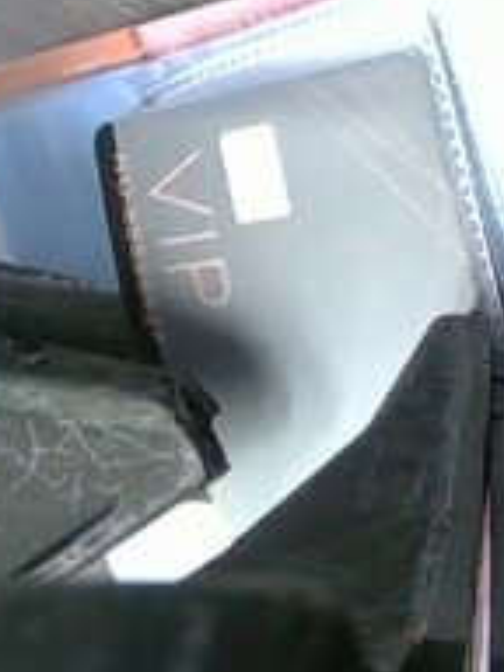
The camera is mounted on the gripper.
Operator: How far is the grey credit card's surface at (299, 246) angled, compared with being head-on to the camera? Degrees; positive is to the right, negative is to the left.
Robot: -38
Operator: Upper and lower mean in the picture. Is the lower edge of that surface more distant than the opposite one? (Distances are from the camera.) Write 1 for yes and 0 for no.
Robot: 1
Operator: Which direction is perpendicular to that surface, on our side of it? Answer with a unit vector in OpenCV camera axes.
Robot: [-0.61, 0.34, -0.72]
